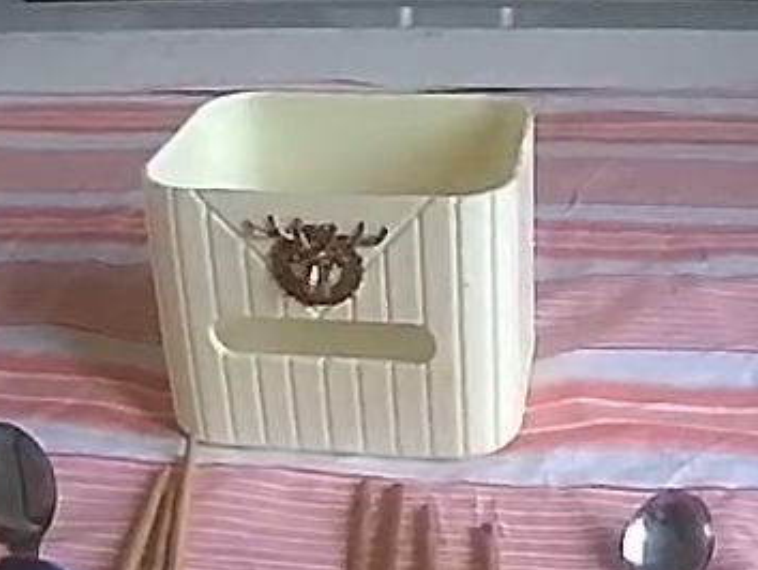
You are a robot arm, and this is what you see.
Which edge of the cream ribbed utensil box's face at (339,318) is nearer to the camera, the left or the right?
the right edge

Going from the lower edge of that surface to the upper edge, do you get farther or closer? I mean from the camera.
closer

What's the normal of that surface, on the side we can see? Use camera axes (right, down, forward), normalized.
[-0.18, 0.45, -0.87]

